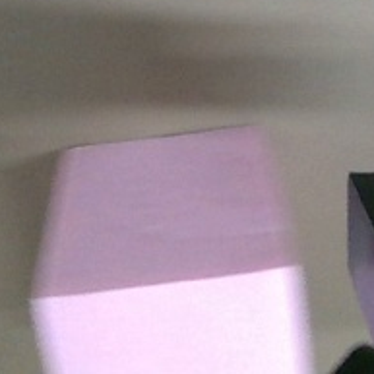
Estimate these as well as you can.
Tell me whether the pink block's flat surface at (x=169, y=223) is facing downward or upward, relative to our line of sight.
up
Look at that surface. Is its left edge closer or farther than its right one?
farther
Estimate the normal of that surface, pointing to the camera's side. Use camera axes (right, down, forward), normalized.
[-0.14, -0.87, -0.47]
